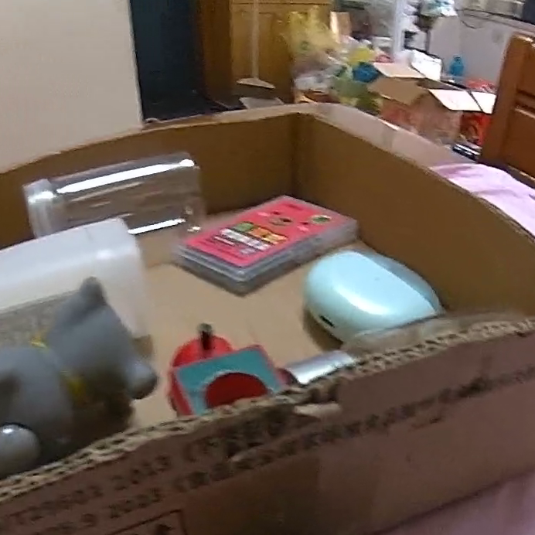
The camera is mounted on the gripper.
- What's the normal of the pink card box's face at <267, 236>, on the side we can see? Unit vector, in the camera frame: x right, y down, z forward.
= x=-0.03, y=-0.87, z=-0.50
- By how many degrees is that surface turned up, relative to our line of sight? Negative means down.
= 63
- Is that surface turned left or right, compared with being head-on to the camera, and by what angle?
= Left by 4 degrees.
